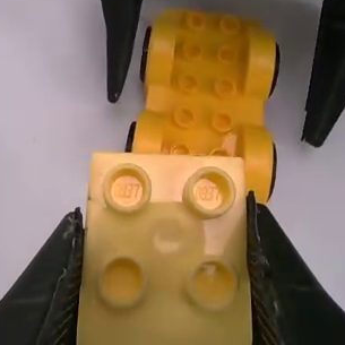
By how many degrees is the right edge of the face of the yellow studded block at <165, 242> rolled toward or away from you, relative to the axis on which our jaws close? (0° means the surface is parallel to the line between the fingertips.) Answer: toward by 1°
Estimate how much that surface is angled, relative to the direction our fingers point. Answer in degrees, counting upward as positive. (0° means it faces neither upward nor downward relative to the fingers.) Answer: 44
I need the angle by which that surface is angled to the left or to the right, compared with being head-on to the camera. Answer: right by 1°
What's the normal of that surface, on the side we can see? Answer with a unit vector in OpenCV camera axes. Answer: x=0.04, y=-0.11, z=-0.99
